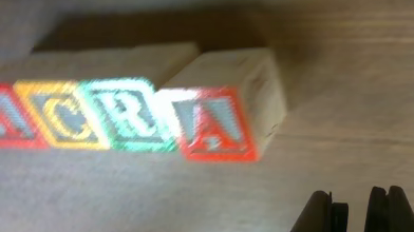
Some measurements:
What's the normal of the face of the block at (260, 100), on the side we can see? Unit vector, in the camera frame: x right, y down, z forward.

[0.83, 0.00, -0.56]

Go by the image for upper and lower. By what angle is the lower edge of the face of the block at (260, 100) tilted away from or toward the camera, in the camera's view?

2° toward

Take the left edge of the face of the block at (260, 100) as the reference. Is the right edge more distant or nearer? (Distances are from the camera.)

More distant

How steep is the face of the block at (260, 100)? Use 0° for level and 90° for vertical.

90°

